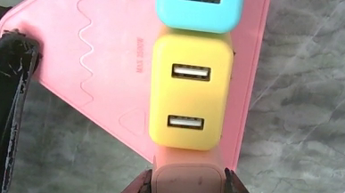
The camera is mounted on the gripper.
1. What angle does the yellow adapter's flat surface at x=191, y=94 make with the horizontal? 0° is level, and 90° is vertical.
11°
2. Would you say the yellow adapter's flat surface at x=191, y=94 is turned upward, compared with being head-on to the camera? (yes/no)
no
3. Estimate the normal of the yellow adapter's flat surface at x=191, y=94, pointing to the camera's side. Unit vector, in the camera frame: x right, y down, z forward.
(-0.10, 0.42, -0.90)
